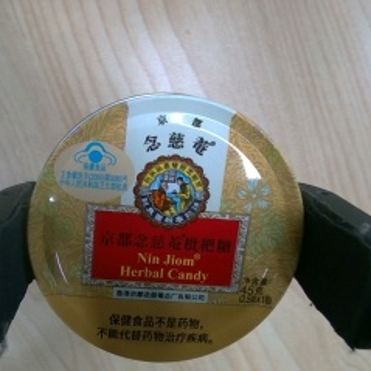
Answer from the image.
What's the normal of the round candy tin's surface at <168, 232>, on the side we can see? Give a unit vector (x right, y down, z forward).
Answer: (0.19, 0.17, -0.97)
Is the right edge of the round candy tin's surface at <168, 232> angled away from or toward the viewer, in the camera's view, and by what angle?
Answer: 8 degrees away from the viewer
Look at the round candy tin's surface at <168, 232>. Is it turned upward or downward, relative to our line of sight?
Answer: downward
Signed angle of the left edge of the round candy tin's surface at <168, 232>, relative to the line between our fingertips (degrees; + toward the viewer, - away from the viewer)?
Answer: 2
